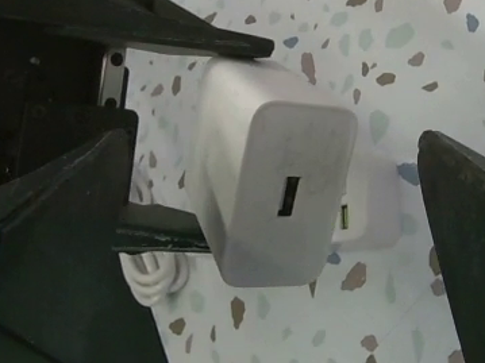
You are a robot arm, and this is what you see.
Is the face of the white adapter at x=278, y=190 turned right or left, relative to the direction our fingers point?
right

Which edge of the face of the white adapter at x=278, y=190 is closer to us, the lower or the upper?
the upper edge

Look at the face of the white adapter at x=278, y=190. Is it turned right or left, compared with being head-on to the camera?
right

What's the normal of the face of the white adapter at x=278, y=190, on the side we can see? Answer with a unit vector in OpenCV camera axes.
x=0.33, y=0.39, z=-0.86

